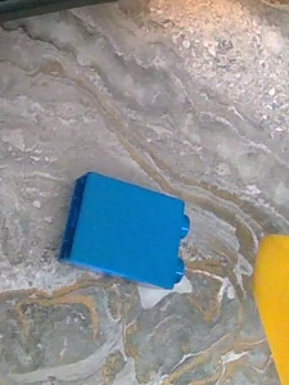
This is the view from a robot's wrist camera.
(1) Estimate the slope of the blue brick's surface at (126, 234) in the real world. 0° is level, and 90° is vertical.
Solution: 0 deg.
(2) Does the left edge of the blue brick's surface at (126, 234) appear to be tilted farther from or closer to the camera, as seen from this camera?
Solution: Closer.
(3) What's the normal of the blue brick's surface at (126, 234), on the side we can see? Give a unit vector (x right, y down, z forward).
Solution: [0.42, -0.15, -0.90]
